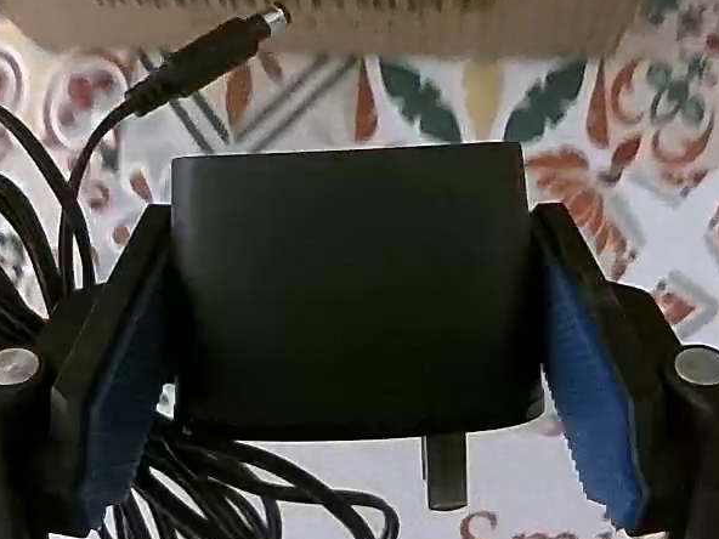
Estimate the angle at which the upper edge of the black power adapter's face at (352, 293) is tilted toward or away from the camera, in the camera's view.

Toward the camera by 2°

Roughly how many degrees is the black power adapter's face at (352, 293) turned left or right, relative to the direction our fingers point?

Left by 3°

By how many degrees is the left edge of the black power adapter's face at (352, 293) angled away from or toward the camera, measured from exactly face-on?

Away from the camera by 3°

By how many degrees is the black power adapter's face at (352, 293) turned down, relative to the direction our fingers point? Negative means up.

-33

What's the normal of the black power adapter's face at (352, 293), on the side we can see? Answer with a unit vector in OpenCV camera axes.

x=-0.04, y=0.00, z=-1.00

